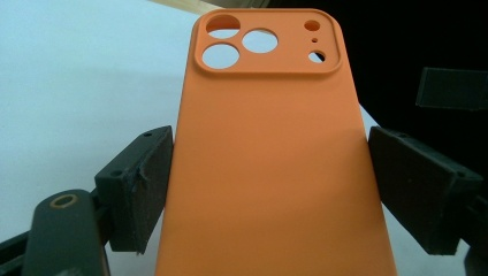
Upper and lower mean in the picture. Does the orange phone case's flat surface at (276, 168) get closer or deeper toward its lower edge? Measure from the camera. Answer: closer
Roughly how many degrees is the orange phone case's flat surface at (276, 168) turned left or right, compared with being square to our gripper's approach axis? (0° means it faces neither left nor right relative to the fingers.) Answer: 2° left
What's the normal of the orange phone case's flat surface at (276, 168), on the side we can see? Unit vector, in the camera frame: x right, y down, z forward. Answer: x=-0.03, y=-0.44, z=-0.90
